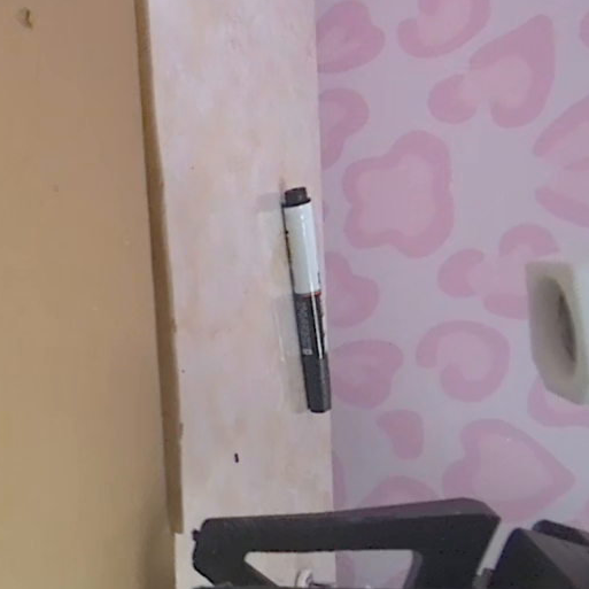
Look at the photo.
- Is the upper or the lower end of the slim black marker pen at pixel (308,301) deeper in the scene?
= Lower
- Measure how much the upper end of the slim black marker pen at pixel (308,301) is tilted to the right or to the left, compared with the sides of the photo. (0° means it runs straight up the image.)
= Left by 5 deg
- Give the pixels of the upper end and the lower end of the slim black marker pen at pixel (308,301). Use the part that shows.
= (297,187) and (318,413)
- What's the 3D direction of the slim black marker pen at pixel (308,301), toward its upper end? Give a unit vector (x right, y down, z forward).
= (-0.12, -0.96, -0.26)
